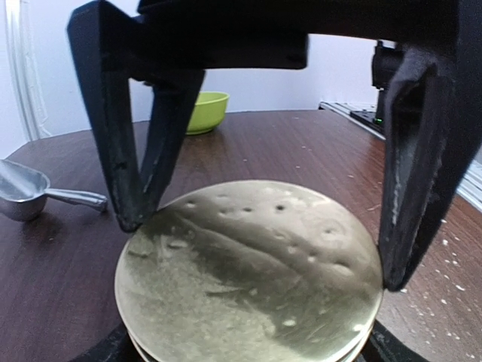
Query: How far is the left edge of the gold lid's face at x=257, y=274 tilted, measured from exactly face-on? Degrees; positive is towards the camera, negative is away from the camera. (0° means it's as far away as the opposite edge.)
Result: -2
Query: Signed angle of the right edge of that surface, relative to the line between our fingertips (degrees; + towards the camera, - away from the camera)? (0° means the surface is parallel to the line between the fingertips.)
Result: 3
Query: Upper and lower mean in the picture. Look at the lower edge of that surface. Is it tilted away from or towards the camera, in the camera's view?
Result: Towards the camera.
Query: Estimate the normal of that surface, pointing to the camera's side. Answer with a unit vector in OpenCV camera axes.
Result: [-0.07, -0.82, -0.57]
